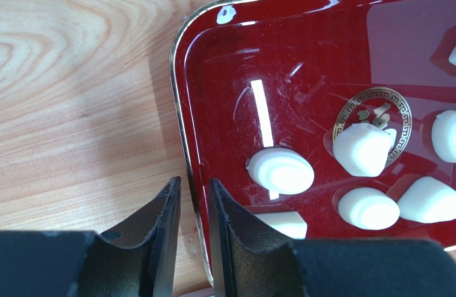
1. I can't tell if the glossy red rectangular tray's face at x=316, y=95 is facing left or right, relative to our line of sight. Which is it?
Right
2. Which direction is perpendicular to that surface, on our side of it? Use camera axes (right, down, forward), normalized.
(0.26, 0.22, -0.94)
